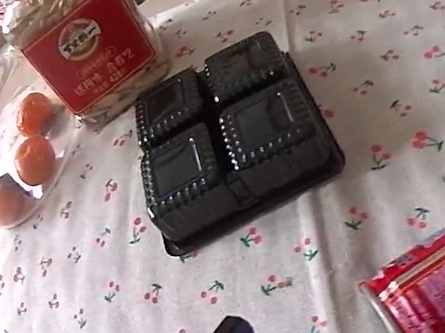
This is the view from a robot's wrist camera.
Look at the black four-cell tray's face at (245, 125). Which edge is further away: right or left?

left

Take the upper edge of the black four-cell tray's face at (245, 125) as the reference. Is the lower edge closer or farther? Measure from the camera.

closer

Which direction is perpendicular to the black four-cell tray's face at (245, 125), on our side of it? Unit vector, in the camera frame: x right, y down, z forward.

(-0.42, -0.51, -0.75)

